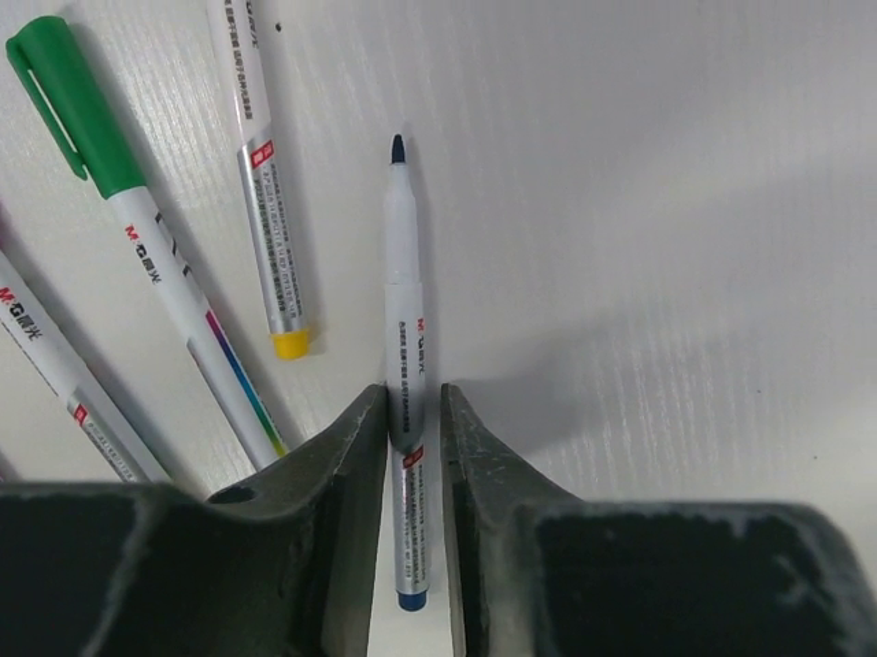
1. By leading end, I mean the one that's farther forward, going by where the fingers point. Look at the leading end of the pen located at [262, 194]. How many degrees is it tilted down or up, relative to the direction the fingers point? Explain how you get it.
Ends: upper [227, 0]; lower [293, 358]
Axis, lower to upper (right, down, forward): x=-0.11, y=-0.96, z=-0.24
Fingers: x=0.01, y=-0.76, z=0.65
Result: up by 55 degrees
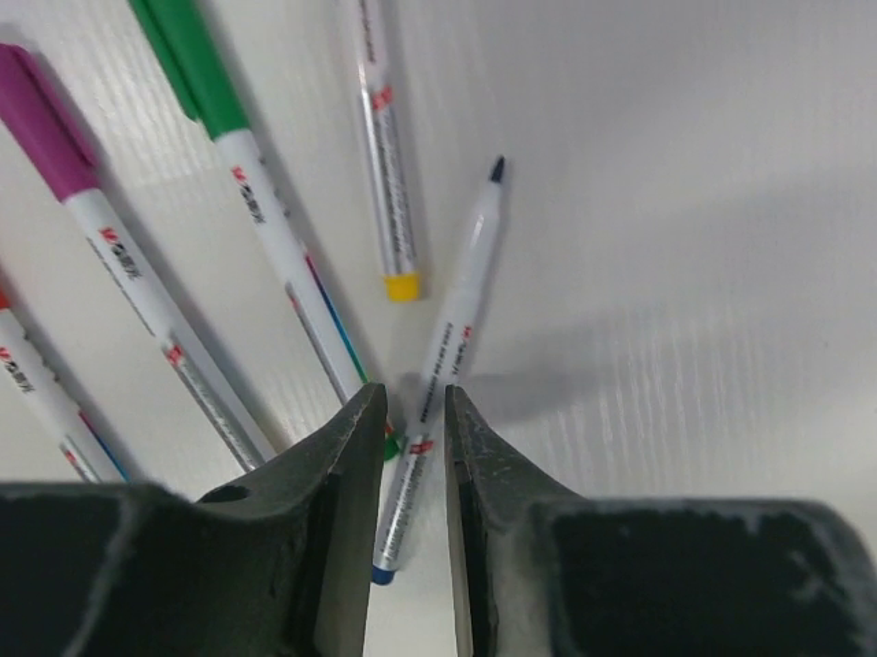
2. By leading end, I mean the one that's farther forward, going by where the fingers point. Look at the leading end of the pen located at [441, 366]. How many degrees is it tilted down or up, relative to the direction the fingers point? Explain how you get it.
Ends: upper [506, 158]; lower [374, 582]
Axis, lower to upper (right, down, forward): x=0.28, y=-0.93, z=-0.25
Fingers: x=0.01, y=-0.76, z=0.65
Result: up by 56 degrees
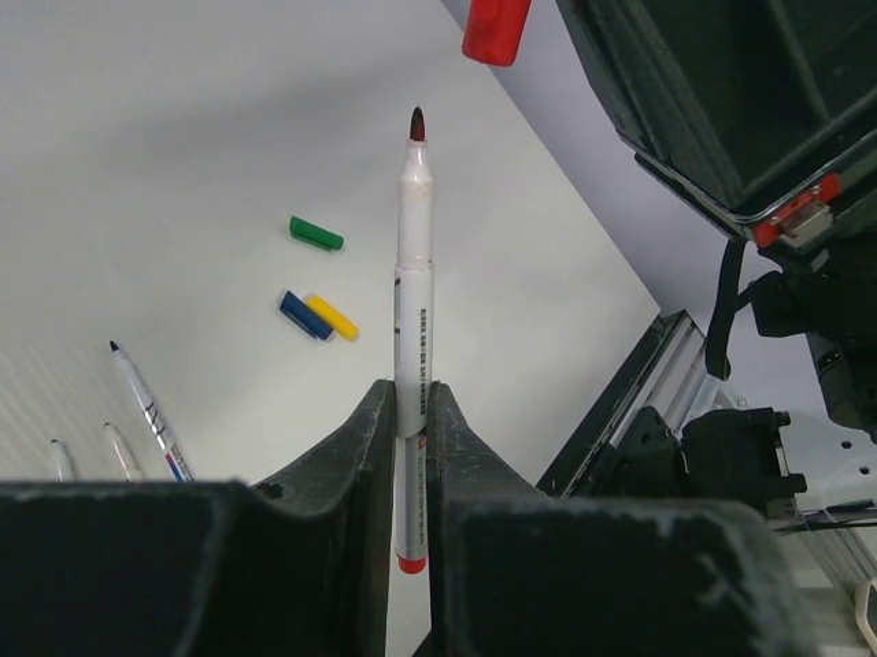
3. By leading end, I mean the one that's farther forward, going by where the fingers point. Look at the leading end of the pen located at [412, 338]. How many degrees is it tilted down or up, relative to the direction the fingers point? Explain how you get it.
Ends: upper [417, 107]; lower [409, 572]
Axis, lower to upper (right, down, forward): x=0.03, y=-0.94, z=-0.34
Fingers: x=0.01, y=-0.76, z=0.65
Result: up by 60 degrees
